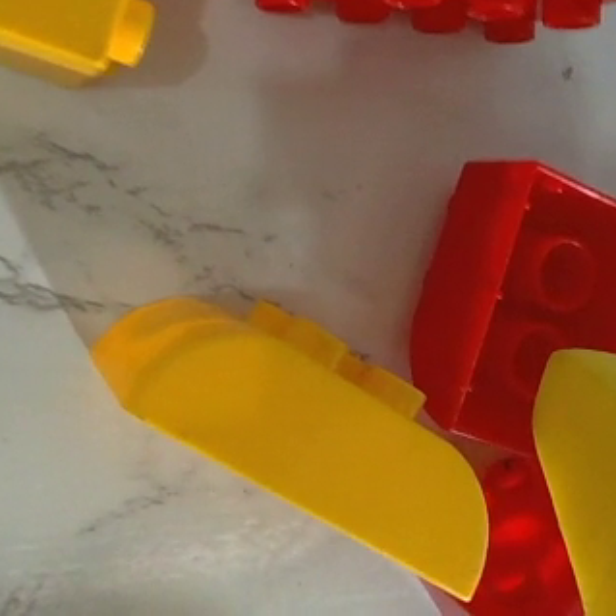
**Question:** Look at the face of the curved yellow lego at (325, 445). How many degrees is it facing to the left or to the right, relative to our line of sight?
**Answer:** to the right by 26 degrees

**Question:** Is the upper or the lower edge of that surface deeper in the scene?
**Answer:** the lower edge

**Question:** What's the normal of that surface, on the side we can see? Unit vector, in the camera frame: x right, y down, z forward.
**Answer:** [0.40, 0.20, -0.89]

